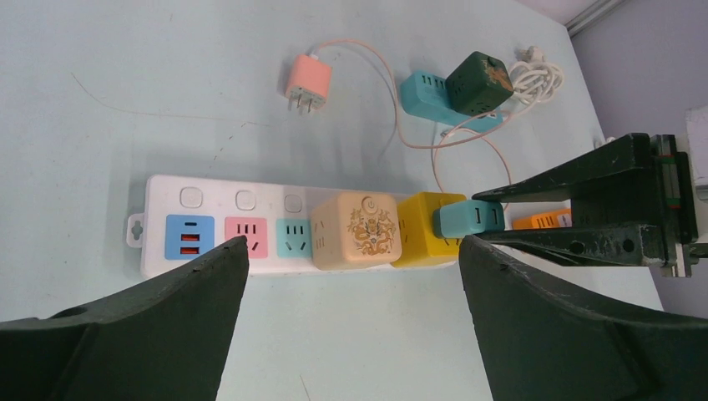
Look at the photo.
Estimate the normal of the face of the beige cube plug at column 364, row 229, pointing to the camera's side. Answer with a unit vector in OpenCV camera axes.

[0.47, -0.27, -0.84]

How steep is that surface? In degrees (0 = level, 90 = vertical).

2 degrees

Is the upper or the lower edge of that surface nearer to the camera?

Lower

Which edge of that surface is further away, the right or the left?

Right

